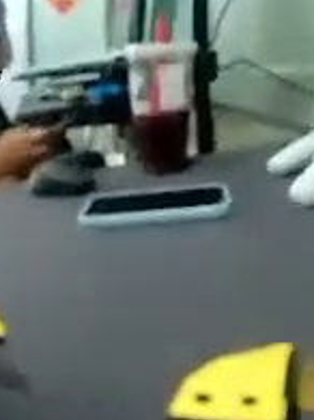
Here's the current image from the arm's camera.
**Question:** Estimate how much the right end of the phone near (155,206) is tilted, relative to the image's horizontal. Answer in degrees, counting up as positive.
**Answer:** 5

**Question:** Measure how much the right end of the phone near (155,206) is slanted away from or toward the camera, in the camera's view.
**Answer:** toward the camera by 6 degrees

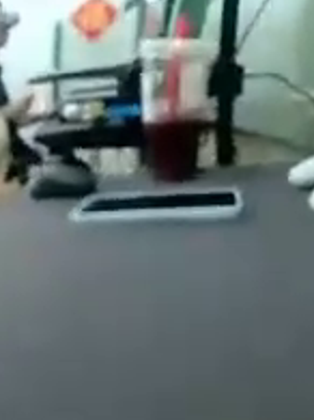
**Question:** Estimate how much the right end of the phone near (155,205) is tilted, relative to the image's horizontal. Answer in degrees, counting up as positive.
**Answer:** 2

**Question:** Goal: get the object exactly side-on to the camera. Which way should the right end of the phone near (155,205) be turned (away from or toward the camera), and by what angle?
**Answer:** turn it away from the camera by 14 degrees

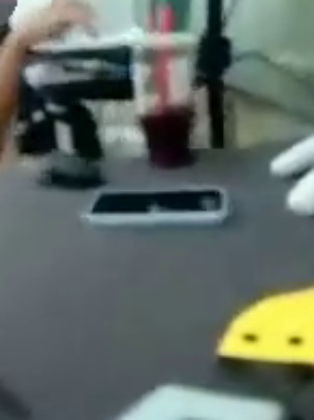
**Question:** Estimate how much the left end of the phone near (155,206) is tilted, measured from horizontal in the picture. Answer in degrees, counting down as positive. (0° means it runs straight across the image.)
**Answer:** 1

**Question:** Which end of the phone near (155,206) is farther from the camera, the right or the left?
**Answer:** the left end

